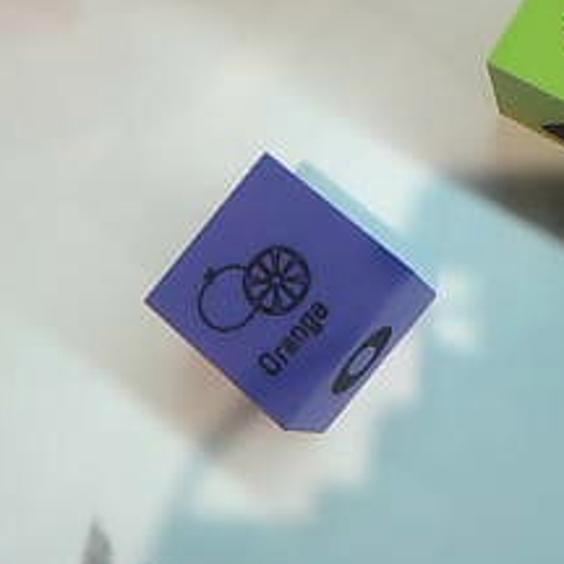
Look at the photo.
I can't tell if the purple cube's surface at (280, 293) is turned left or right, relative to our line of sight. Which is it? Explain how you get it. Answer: Normal (right, down, forward): (-0.21, -0.09, -0.97)
Result: left
